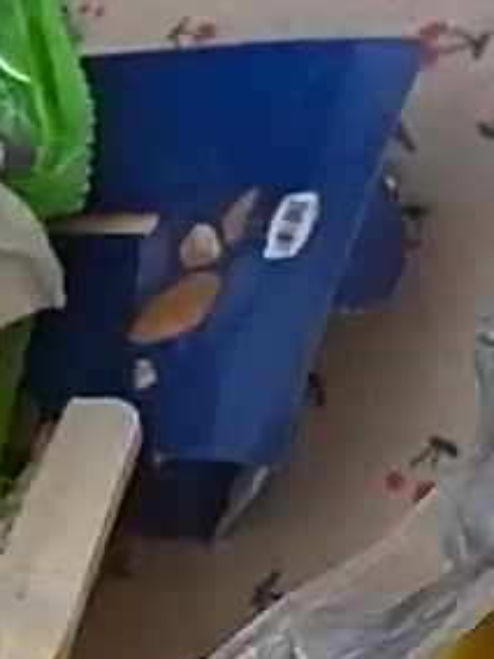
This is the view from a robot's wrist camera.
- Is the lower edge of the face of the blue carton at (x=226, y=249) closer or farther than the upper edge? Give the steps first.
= Normal (right, down, forward): x=-0.46, y=-0.53, z=-0.71
Result: closer
